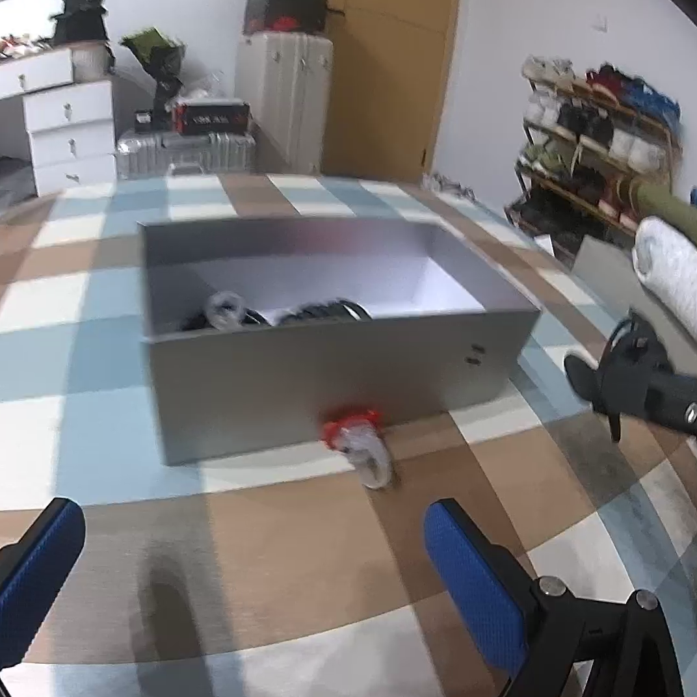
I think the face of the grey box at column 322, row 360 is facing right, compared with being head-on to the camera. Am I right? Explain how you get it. Normal (right, down, forward): (0.41, 0.62, -0.67)
Result: Yes.
